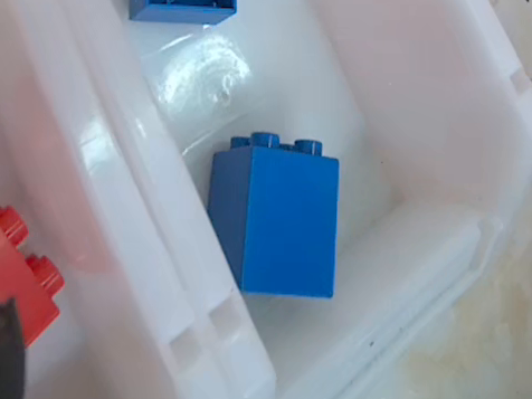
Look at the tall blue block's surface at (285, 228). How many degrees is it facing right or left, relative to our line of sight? 28 degrees right
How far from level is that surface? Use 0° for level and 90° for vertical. 1 degree
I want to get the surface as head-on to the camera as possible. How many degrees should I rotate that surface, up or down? 0 degrees
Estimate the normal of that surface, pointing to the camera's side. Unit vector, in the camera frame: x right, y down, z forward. (0.44, -0.03, -0.90)
